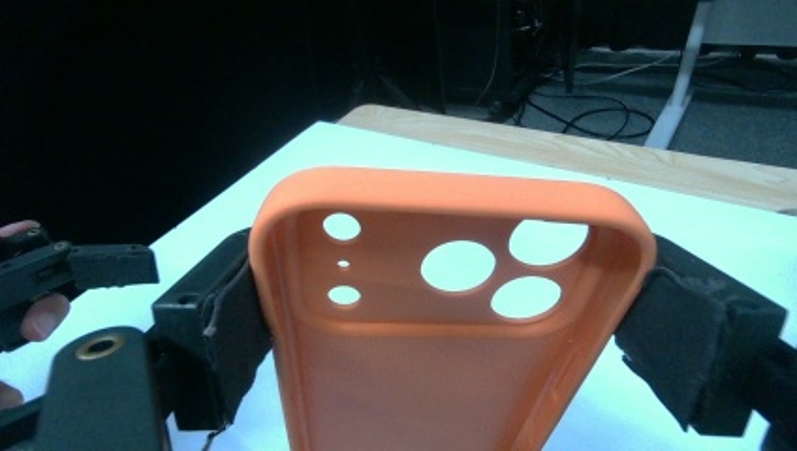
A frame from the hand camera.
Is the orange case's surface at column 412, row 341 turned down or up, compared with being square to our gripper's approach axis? down
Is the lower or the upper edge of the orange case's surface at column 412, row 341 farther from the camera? lower
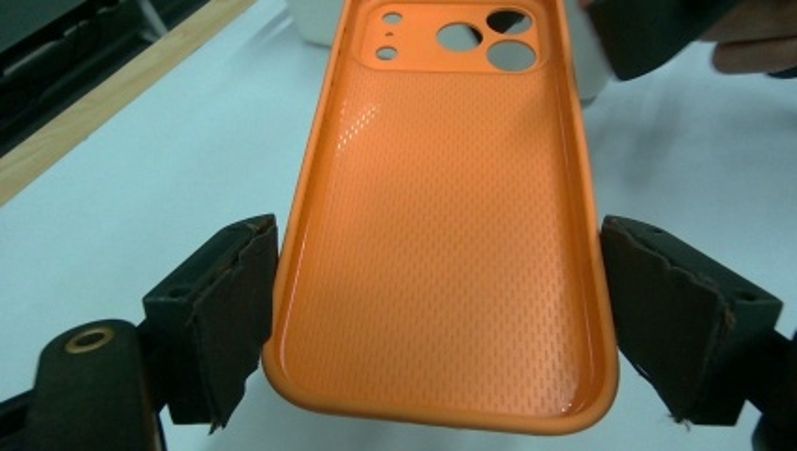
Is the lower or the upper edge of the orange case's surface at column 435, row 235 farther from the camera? upper
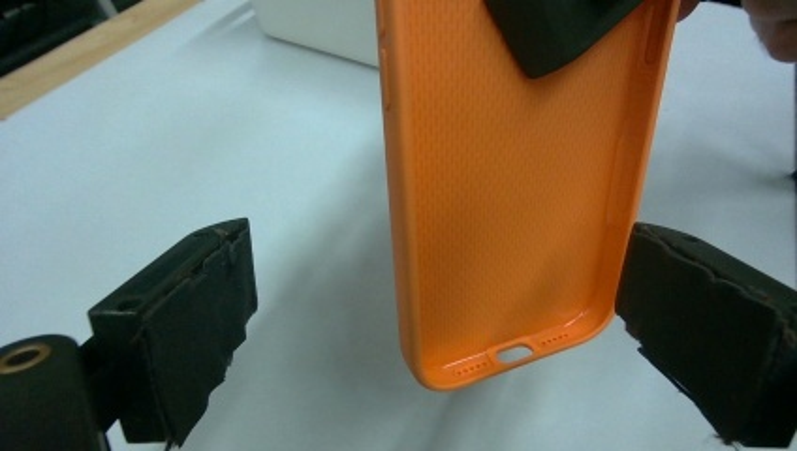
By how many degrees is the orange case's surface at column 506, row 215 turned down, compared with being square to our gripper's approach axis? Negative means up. 3
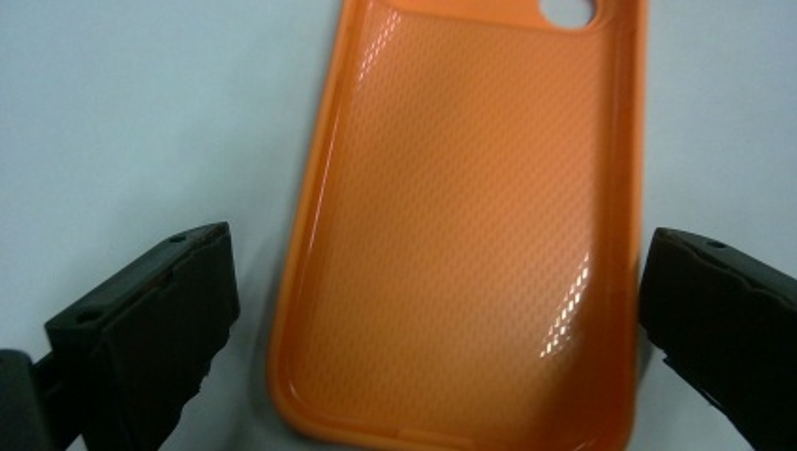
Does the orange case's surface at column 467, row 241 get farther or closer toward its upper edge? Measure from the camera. farther
